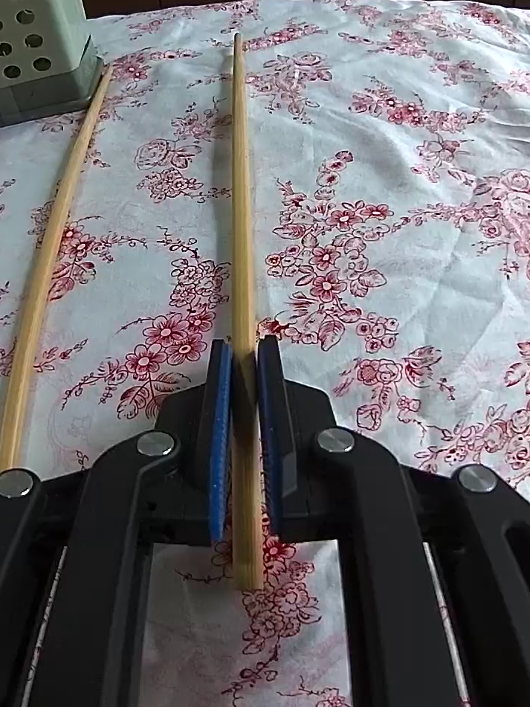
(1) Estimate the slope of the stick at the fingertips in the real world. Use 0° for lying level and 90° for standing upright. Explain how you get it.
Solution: Ends: upper (238, 33); lower (249, 589)
Axis, lower to upper (right, down, forward): [-0.04, -0.89, 0.45]
Up: [-0.03, -0.44, -0.89]
Result: 0 deg
